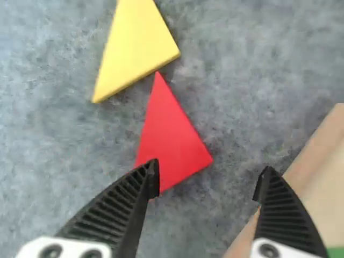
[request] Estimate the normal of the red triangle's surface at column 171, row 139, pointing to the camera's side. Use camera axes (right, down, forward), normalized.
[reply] (-0.20, -0.01, -0.98)
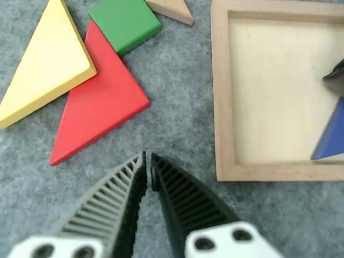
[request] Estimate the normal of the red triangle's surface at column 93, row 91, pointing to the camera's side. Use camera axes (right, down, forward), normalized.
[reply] (0.01, -0.22, -0.98)
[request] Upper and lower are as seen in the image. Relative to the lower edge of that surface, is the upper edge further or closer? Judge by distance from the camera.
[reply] Further
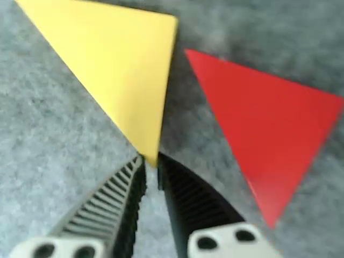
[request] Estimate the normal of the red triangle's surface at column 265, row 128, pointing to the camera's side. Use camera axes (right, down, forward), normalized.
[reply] (-0.23, 0.28, -0.93)
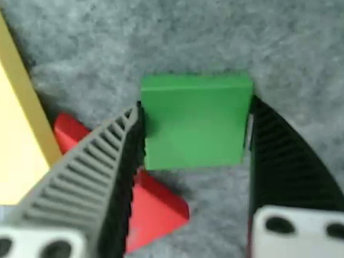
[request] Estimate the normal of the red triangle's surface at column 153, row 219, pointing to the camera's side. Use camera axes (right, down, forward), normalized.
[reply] (-0.03, 0.65, -0.76)
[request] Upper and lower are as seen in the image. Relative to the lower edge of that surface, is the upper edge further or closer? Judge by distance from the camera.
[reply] Closer
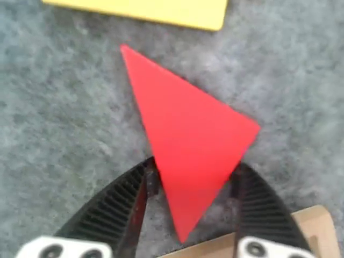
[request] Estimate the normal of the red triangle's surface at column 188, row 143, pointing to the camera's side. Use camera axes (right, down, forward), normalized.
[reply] (0.03, 0.27, -0.96)
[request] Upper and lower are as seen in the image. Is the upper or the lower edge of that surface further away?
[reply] The lower edge
